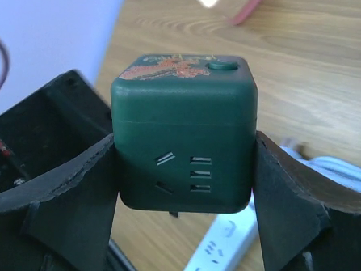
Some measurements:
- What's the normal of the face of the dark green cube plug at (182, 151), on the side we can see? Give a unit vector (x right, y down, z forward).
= [-0.13, 0.43, -0.89]
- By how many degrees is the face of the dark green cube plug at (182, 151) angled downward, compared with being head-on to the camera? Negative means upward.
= 29
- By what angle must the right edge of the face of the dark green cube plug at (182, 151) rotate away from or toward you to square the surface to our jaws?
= Turn it away from me by 4°
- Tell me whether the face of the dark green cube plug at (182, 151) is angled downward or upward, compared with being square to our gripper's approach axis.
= Up
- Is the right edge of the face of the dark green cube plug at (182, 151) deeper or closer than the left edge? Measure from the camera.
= Closer
